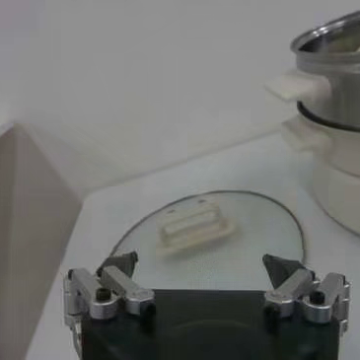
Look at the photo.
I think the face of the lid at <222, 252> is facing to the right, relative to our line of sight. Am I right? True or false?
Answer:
false
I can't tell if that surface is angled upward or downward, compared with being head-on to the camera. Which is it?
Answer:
up
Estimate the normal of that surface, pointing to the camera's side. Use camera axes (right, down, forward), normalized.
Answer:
x=-0.29, y=-0.83, z=-0.47
